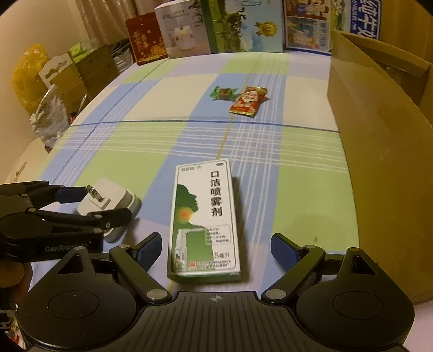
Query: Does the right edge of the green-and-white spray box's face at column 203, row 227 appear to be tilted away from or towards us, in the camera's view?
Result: Towards
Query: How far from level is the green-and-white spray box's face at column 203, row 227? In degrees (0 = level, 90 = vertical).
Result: 1 deg
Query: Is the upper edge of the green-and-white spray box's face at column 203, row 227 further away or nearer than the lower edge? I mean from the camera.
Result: Further away
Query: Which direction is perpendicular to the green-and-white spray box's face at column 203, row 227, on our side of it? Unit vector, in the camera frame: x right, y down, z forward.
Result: (-0.18, -0.60, -0.78)
